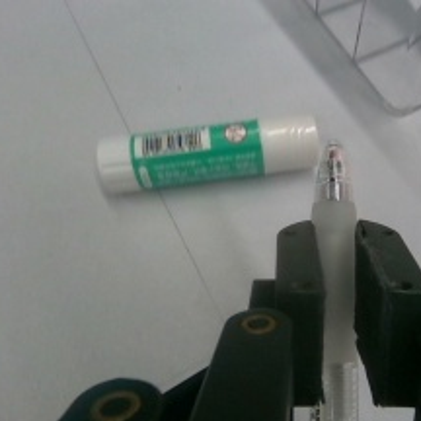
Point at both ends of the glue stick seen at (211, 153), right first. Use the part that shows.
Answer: (317, 139) and (97, 169)
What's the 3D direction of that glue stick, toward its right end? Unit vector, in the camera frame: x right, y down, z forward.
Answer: [0.98, -0.15, -0.09]
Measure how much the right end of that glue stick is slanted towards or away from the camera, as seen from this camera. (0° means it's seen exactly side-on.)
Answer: 4 degrees towards the camera
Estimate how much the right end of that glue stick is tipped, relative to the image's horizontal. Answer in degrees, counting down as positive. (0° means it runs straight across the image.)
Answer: -8
